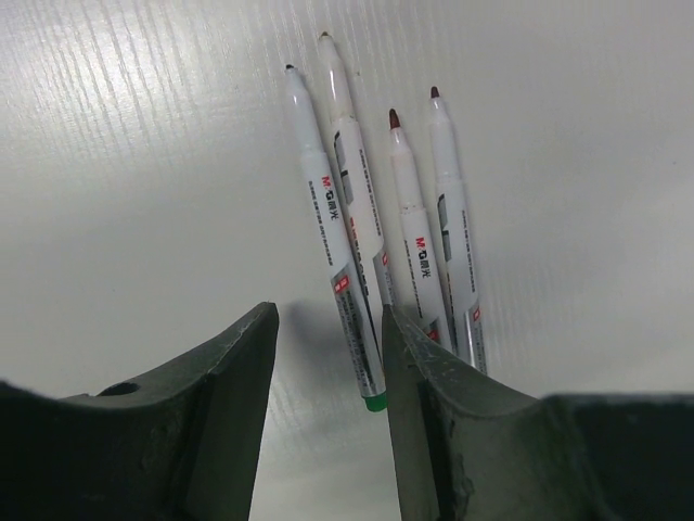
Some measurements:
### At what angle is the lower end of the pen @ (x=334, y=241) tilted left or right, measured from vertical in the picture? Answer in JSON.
{"direction": "right", "degrees": 15}

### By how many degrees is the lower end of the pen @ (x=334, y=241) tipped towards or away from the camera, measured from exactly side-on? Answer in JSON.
{"direction": "away", "degrees": 8}

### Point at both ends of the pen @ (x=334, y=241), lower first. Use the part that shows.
(x=380, y=410) and (x=287, y=65)

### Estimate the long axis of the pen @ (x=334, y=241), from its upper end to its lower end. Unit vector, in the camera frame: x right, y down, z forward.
x=0.25, y=0.95, z=0.16

